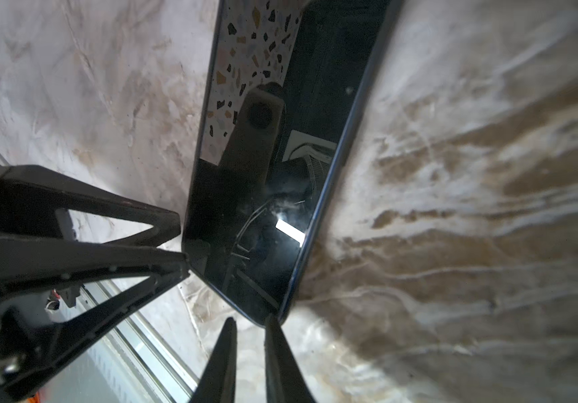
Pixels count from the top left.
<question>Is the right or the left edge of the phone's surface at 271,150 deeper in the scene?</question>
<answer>the left edge</answer>
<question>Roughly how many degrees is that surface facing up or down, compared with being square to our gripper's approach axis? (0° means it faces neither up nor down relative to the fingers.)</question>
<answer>up by 17°</answer>
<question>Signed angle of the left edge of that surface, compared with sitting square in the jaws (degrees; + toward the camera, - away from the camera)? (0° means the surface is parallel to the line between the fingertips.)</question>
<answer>-34</answer>
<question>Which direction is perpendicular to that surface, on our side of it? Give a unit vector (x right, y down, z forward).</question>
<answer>(-0.41, 0.14, -0.90)</answer>
